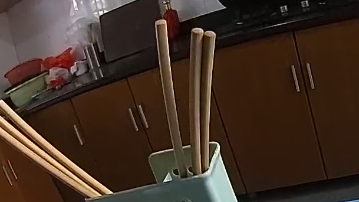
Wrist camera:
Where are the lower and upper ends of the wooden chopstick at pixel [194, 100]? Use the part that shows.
[196, 174] and [197, 27]
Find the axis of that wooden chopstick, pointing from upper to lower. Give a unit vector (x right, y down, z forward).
x=0.03, y=0.86, z=0.51
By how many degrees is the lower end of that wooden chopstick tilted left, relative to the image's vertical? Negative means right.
0
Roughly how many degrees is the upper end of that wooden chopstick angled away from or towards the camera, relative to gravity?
20 degrees towards the camera.
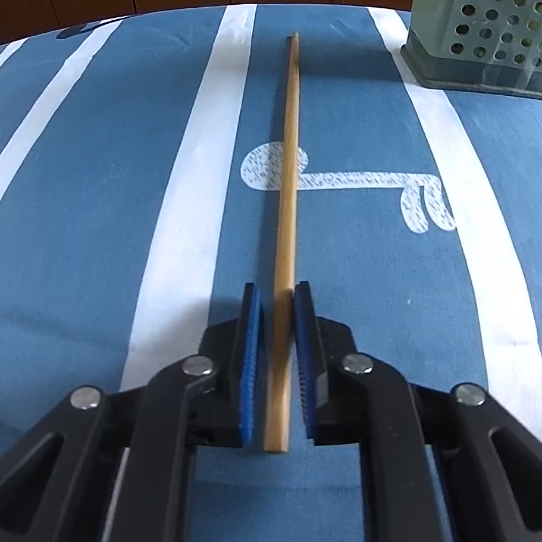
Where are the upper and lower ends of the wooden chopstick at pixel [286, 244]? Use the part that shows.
[294, 33] and [274, 453]
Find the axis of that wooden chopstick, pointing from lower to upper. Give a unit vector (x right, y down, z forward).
x=0.06, y=-0.87, z=0.48
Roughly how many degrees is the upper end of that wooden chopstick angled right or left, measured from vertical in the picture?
3 degrees right.
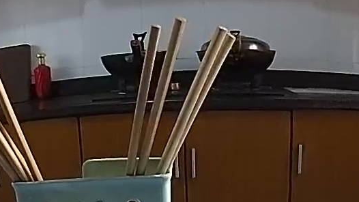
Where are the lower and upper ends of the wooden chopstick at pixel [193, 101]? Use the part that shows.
[161, 174] and [227, 29]
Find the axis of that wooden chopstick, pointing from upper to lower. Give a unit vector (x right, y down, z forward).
x=-0.39, y=0.89, z=0.24
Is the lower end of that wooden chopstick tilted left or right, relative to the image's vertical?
Left.
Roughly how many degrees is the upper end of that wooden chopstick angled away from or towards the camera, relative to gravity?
11 degrees towards the camera.
